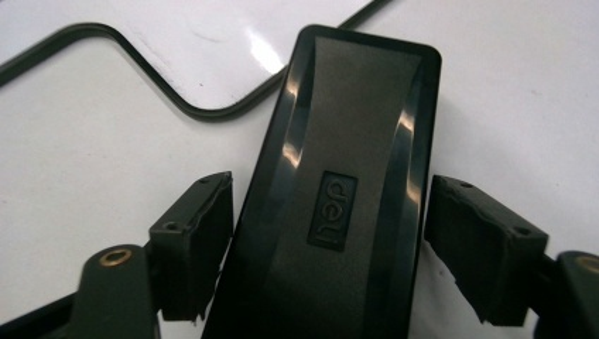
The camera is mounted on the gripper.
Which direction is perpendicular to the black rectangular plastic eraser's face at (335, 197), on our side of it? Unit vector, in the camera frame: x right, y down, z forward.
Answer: [-0.03, -0.30, -0.95]
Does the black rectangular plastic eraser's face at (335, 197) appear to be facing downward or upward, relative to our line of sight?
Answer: Upward
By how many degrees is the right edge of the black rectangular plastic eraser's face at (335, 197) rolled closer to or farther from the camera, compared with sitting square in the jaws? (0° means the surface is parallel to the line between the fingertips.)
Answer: 2 degrees closer to the camera
